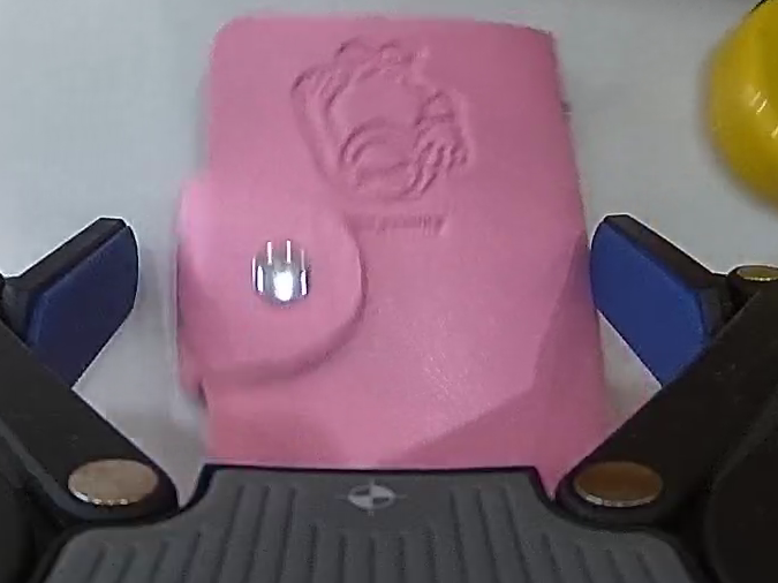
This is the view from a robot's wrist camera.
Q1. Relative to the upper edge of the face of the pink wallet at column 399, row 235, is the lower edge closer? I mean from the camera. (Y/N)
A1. Y

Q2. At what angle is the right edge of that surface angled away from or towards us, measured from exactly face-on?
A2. away by 6 degrees

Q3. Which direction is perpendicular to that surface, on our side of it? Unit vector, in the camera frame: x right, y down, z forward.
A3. (0.09, -0.31, -0.95)

